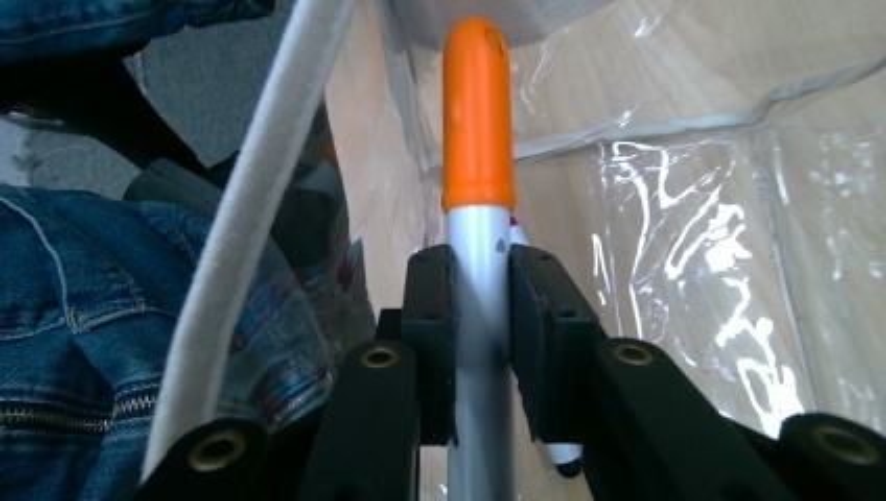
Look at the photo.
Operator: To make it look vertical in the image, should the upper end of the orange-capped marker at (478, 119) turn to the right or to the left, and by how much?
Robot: turn it 2° right
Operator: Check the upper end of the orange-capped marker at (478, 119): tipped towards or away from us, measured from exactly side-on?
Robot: away
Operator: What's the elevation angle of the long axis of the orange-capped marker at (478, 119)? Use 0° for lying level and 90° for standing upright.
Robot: 3°
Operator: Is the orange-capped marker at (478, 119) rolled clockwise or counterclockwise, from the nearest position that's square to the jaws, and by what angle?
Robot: 2° CCW
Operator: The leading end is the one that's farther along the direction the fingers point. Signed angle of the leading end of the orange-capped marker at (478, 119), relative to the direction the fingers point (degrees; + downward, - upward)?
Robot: -66
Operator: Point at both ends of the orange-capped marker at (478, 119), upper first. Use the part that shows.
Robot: (474, 17) and (481, 210)
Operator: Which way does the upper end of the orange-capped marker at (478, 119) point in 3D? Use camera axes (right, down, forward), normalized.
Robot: (-0.02, -0.99, 0.11)
